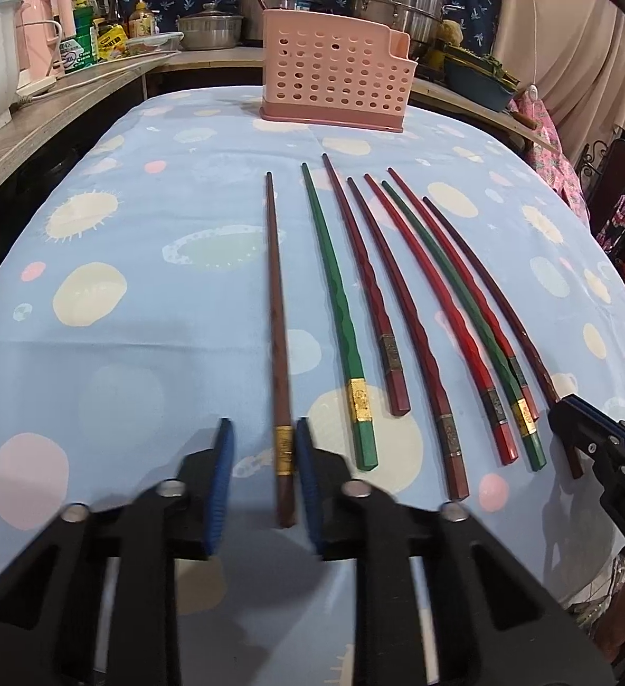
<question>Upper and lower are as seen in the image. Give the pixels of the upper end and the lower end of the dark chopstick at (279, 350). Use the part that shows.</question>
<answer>(268, 172) and (286, 527)</answer>
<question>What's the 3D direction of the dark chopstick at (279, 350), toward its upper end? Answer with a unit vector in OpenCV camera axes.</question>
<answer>x=-0.10, y=-0.85, z=0.52</answer>
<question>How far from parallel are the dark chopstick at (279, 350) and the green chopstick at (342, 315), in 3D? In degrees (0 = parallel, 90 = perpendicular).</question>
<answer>1°</answer>
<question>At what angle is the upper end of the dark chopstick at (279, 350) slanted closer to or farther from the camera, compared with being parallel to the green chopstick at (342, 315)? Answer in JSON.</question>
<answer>{"direction": "closer", "degrees": 1}</answer>
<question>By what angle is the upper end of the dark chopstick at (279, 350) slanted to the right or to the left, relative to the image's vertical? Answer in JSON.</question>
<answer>{"direction": "left", "degrees": 3}</answer>
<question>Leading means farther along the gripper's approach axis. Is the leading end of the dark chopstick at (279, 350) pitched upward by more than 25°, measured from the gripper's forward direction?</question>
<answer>Yes</answer>
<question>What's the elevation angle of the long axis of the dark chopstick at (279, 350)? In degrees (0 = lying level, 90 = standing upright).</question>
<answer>0°</answer>
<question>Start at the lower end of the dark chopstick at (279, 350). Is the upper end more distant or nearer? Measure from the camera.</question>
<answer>More distant</answer>
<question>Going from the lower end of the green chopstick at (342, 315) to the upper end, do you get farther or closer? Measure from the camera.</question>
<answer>Farther</answer>
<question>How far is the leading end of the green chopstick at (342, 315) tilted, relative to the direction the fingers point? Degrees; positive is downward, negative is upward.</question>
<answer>-42</answer>
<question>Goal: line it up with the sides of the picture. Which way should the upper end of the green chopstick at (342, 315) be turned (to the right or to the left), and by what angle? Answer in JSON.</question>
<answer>{"turn": "right", "degrees": 12}</answer>
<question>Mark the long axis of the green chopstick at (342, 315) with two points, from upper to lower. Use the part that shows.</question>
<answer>(303, 163) and (368, 470)</answer>
